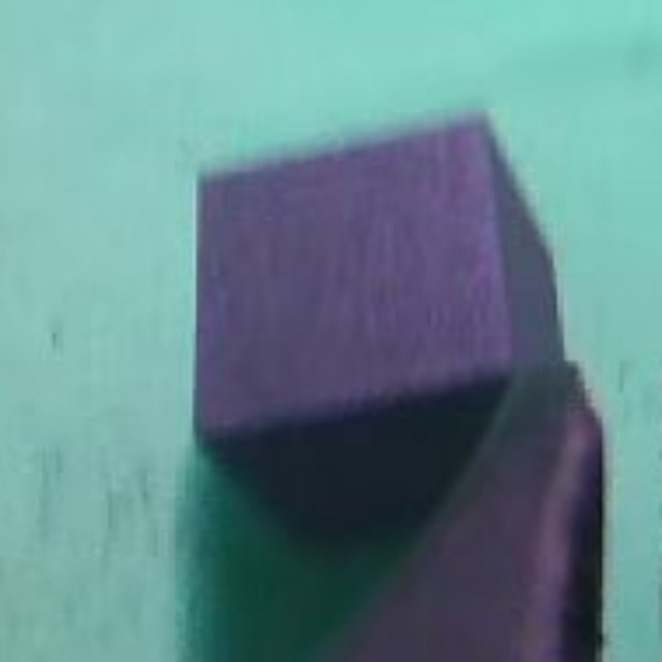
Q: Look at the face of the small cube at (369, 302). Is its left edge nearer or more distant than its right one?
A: more distant
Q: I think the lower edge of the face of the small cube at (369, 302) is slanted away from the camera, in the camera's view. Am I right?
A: no
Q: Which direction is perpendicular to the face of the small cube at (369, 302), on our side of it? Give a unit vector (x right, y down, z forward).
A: x=-0.32, y=-0.49, z=-0.81
